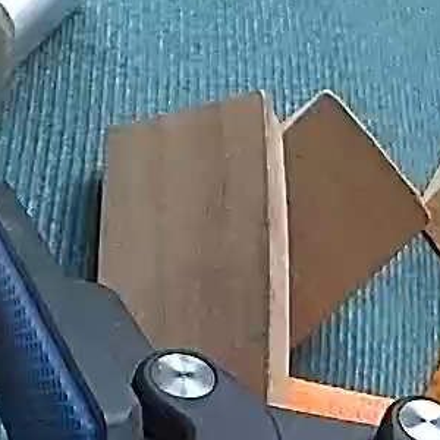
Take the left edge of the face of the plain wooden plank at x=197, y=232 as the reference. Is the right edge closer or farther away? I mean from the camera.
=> closer
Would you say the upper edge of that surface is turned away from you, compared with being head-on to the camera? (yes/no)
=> yes
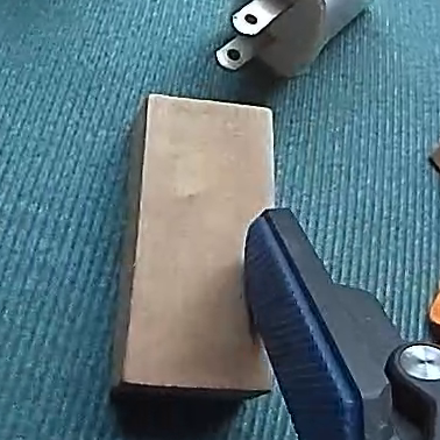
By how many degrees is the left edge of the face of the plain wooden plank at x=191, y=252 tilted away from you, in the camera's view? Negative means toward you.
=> -14
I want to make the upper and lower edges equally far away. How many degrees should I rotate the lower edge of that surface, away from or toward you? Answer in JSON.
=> {"turn": "away", "degrees": 17}
